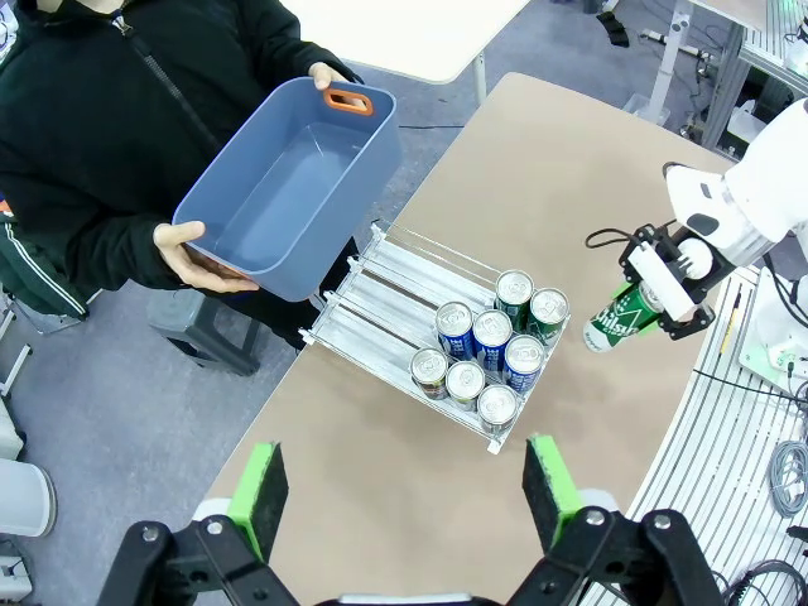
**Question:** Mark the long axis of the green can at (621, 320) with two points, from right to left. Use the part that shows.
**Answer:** (654, 294) and (587, 345)

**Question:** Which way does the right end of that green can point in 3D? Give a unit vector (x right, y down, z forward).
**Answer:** [0.26, -0.48, -0.84]

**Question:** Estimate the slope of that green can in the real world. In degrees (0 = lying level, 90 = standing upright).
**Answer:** 64°

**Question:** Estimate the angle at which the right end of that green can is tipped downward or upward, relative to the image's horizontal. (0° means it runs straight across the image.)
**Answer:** Upward by 37°

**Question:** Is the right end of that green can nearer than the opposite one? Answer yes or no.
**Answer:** Yes

